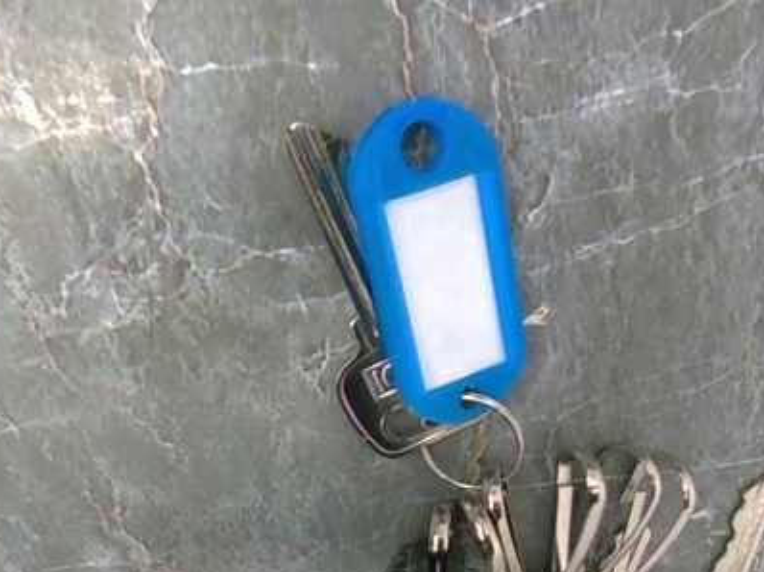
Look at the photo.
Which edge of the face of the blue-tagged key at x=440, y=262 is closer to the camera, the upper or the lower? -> The upper edge.
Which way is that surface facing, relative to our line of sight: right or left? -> Right.
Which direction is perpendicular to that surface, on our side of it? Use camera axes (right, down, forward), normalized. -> [0.32, 0.28, -0.90]
